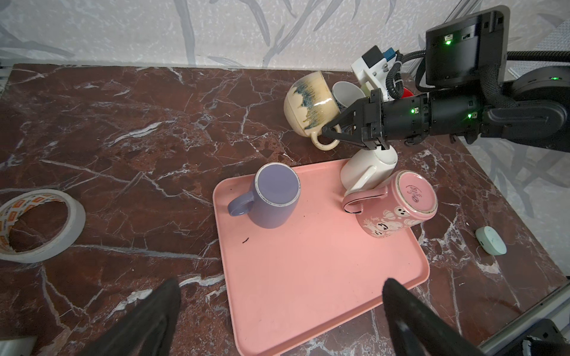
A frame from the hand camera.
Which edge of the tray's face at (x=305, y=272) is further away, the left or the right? Right
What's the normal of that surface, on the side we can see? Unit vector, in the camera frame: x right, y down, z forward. x=0.23, y=-0.48, z=-0.85
